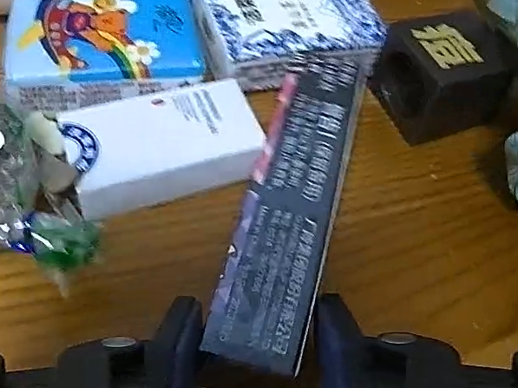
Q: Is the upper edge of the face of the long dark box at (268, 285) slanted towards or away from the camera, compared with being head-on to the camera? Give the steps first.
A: Normal (right, down, forward): [0.17, -0.60, -0.78]
Result: Away from the camera
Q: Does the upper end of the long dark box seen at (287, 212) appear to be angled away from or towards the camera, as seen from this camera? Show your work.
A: Ends: upper (326, 54); lower (246, 369)
Axis, lower to upper (right, down, forward): [0.21, -0.69, 0.69]
Result: Away from the camera
